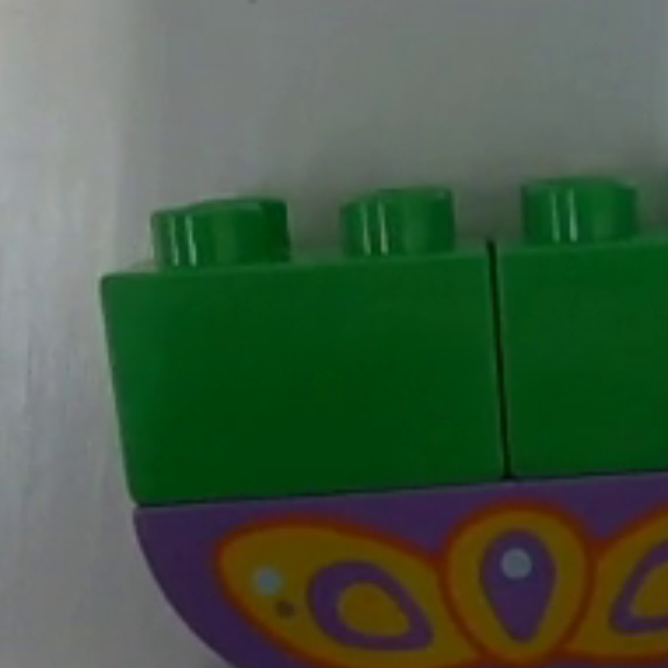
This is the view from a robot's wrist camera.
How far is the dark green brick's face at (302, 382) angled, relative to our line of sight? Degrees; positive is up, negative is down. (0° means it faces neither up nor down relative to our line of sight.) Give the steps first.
Normal (right, down, forward): x=-0.11, y=0.10, z=-0.99
Result: -8
